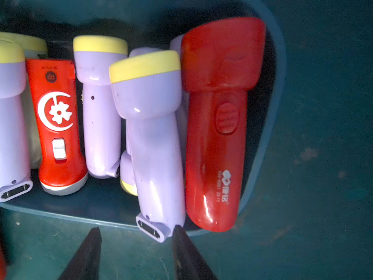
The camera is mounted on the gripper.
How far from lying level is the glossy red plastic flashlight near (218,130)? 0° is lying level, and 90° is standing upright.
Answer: 2°
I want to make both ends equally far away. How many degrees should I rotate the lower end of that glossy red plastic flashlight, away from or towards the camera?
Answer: turn it towards the camera by 14°
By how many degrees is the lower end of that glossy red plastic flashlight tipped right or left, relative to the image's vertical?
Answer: left by 3°
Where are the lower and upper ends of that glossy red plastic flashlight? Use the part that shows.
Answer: (212,230) and (225,18)
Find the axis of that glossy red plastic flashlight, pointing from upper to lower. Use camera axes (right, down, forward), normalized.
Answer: (-0.01, 0.97, 0.24)
